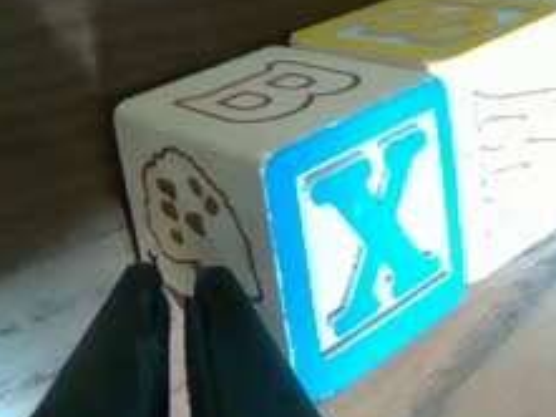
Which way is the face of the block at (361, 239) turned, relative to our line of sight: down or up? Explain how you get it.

Normal (right, down, forward): x=0.63, y=0.24, z=-0.74
Result: Down.

